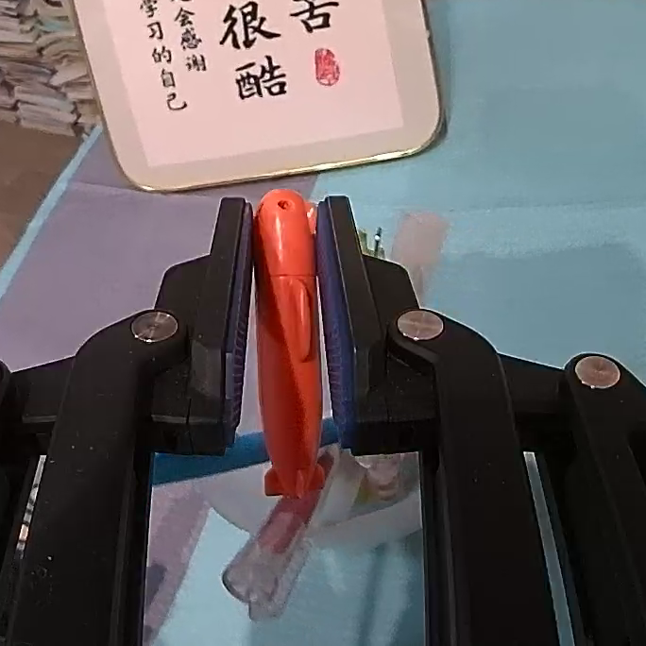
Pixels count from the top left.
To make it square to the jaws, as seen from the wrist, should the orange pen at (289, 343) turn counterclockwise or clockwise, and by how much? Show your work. Ends: upper (283, 189); lower (296, 496)
Axis, lower to upper (right, down, forward): [-0.04, -0.99, -0.15]
Fingers: [-0.06, -0.65, 0.76]
Result: Turn it clockwise by 3°
